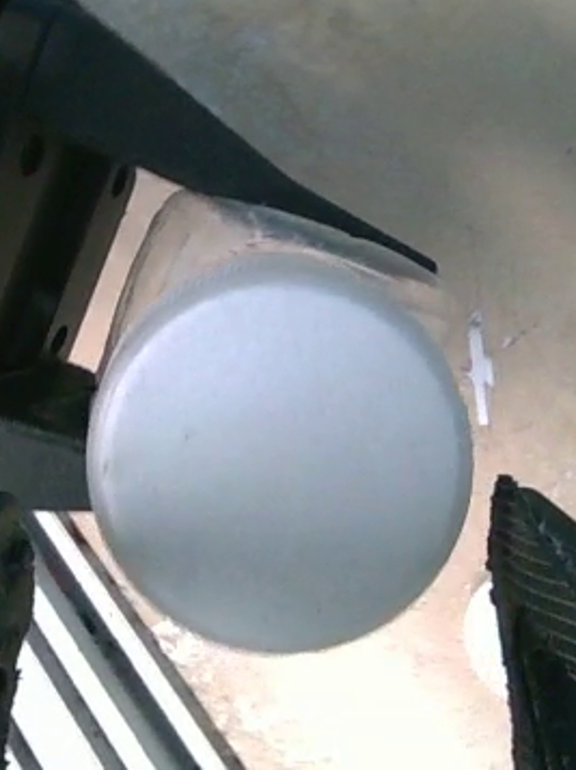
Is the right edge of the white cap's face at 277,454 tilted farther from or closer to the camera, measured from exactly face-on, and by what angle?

3° farther.

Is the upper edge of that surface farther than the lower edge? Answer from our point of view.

No.

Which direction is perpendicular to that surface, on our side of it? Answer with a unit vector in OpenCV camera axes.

(0.06, 0.21, -0.98)

